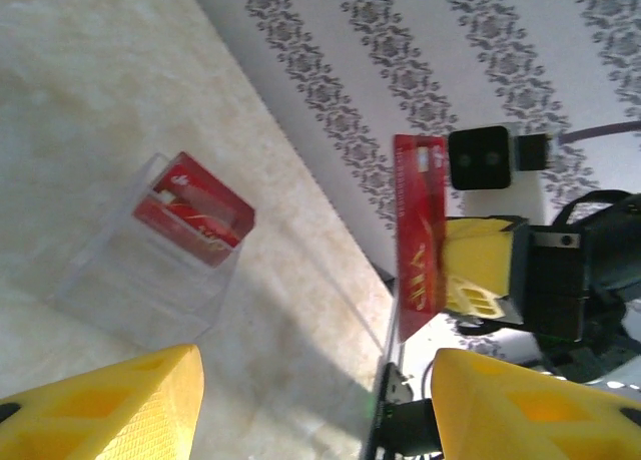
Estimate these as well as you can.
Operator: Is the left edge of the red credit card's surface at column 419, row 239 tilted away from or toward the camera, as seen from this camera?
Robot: Toward.
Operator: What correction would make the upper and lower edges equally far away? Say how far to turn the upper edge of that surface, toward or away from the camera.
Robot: Turn it away from the camera by 4°.
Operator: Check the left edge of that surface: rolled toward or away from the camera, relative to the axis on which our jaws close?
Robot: Toward.
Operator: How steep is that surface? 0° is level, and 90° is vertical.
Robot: 28°.
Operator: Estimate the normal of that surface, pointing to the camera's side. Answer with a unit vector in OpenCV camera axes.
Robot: (0.75, 0.02, -0.66)
